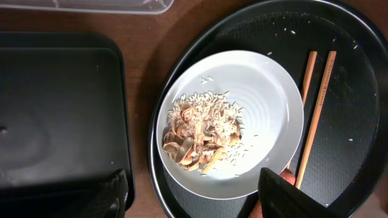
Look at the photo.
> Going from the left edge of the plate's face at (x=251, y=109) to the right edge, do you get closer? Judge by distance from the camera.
No
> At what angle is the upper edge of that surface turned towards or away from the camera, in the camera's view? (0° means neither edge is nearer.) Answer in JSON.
{"direction": "towards", "degrees": 15}
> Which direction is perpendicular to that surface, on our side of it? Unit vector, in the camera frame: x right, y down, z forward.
[0.21, 0.22, -0.95]
